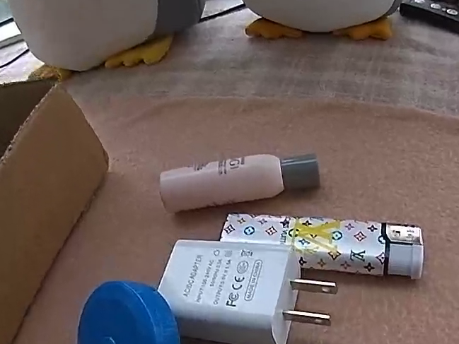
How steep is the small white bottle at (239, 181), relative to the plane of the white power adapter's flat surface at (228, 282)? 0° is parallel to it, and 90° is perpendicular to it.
6°
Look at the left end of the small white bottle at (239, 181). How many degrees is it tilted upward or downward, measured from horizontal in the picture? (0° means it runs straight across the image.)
Down by 8°
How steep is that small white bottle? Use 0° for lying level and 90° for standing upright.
5°
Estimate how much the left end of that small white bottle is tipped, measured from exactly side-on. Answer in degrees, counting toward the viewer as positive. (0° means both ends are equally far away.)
-4
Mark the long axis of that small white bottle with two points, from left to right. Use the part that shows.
(160, 194) and (319, 171)
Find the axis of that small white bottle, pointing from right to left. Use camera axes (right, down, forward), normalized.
[-0.98, 0.15, 0.09]
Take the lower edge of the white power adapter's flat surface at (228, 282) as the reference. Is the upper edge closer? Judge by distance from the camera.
No
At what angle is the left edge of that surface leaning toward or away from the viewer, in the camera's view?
Away by 19°
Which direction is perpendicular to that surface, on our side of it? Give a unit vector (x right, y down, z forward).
[-0.28, -0.69, -0.67]
